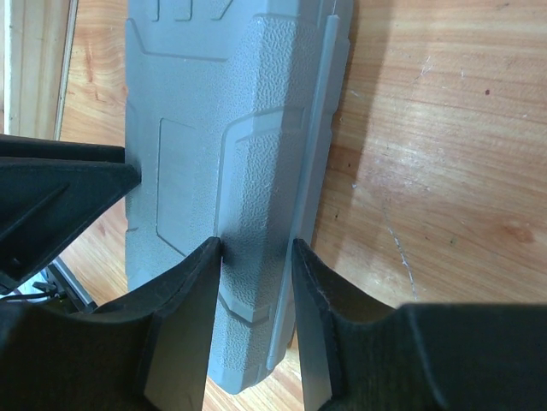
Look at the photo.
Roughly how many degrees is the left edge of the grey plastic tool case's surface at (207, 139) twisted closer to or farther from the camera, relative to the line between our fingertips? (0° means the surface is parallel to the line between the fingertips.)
42° farther
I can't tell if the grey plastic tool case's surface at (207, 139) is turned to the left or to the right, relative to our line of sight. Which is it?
Left
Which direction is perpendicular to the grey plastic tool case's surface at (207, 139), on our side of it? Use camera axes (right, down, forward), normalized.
x=-0.66, y=0.18, z=-0.73
